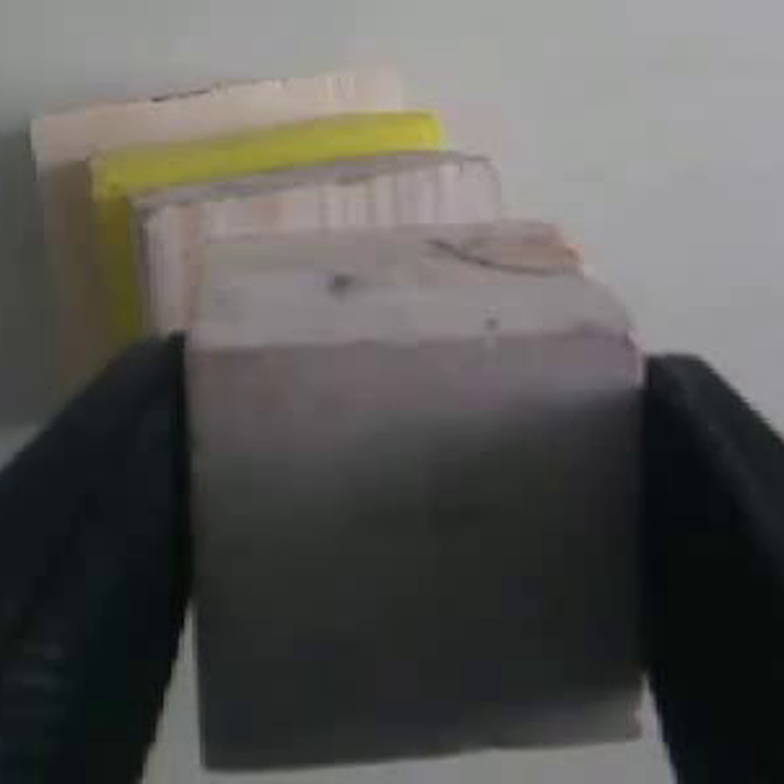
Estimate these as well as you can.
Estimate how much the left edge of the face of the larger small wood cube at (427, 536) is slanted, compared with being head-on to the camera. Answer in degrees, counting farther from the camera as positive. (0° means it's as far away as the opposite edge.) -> -5
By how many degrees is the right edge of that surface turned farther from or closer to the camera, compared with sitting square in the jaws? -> farther by 4°
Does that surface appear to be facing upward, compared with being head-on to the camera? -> no
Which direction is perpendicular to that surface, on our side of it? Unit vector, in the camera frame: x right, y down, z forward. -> x=0.06, y=0.31, z=-0.95
